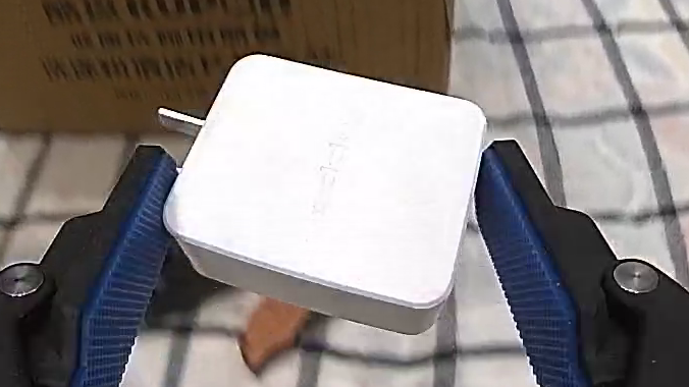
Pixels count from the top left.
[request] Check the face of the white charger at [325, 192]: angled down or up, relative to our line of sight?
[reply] Up.
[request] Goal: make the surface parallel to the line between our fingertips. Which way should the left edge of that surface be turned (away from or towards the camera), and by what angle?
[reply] Turn it towards the camera by 2 degrees.
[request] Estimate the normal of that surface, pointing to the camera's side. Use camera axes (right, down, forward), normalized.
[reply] (0.00, -0.34, -0.94)
